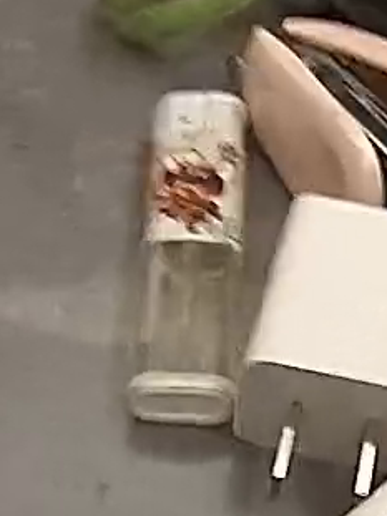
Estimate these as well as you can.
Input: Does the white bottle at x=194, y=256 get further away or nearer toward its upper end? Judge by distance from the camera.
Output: further away
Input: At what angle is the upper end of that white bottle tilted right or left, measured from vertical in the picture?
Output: right by 4 deg
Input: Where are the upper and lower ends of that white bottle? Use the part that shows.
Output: x=206, y=90 and x=185, y=423
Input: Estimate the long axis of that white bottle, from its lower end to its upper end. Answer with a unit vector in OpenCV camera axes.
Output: (0.05, -0.82, 0.57)
